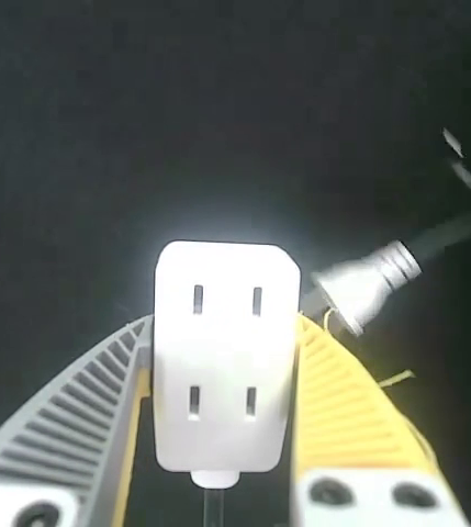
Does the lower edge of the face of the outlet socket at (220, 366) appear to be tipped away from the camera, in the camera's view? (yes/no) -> Yes.
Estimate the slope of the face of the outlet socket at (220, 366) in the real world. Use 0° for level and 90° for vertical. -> 10 degrees.
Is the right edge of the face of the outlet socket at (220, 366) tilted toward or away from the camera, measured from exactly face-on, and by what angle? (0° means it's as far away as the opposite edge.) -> Toward by 2 degrees.
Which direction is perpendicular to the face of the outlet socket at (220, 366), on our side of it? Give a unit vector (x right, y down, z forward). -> x=0.00, y=0.18, z=-0.98
